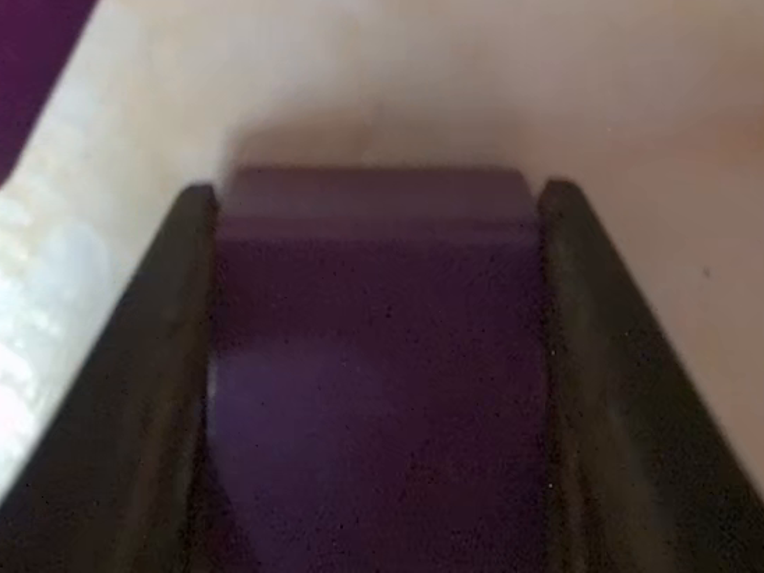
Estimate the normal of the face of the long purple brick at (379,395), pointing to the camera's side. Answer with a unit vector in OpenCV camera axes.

[0.04, 0.34, -0.94]

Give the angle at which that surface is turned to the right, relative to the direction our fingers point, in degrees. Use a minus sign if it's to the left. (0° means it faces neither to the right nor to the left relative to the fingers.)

2

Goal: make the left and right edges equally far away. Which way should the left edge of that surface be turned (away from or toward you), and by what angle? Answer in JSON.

{"turn": "away", "degrees": 2}

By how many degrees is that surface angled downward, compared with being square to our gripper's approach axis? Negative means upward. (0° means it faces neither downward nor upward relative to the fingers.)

-37

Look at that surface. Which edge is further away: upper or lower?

Lower

